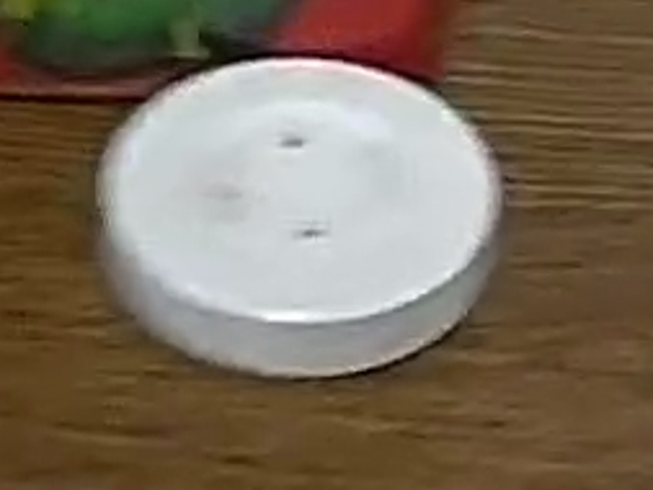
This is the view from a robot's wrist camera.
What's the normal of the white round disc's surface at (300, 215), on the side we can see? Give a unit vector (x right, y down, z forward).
(0.02, -0.67, -0.74)
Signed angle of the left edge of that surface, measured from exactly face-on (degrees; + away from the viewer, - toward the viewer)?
-1
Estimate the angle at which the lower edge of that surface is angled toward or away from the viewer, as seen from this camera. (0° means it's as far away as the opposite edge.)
43° toward the viewer
